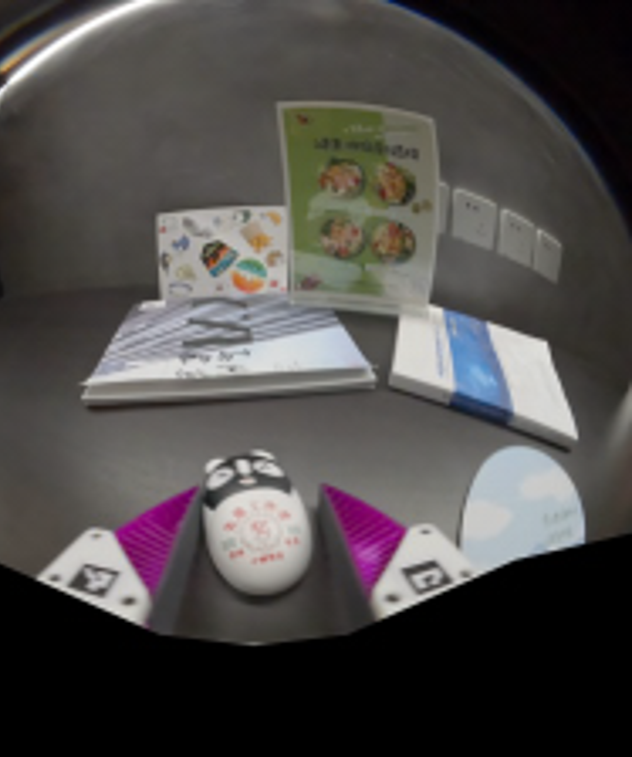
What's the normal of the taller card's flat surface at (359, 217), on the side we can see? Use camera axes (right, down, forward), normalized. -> [-0.09, 0.59, -0.80]
